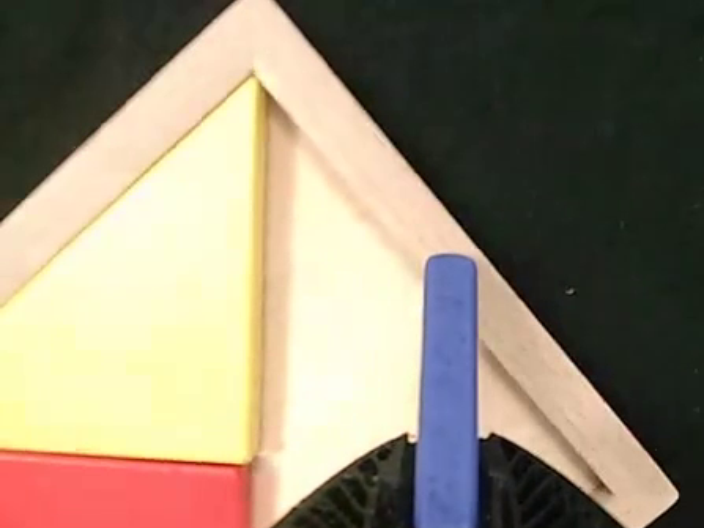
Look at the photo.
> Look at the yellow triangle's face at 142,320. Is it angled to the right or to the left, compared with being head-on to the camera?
left
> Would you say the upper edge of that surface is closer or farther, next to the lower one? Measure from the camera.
closer
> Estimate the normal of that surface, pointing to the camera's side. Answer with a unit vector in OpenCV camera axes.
x=-0.12, y=0.09, z=-0.99
